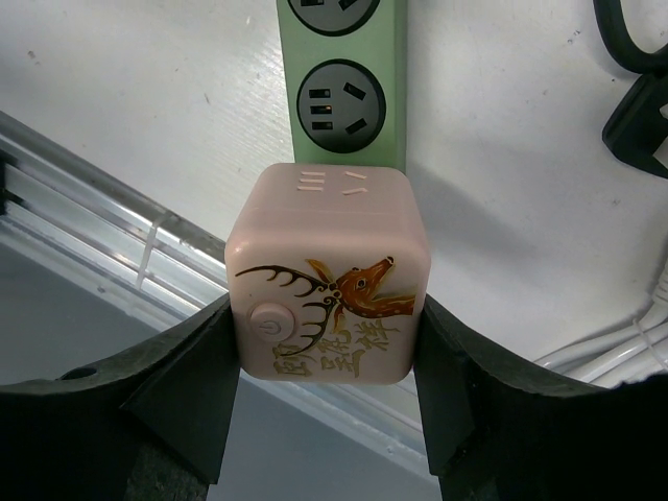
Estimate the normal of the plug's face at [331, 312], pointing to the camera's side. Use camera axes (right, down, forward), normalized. (-0.04, 0.53, -0.85)
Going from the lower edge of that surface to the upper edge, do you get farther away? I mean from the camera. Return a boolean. False
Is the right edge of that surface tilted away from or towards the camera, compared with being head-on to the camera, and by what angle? 3° towards the camera
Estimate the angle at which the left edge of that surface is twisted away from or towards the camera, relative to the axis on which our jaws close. 1° away from the camera
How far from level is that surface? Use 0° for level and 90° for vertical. 13°
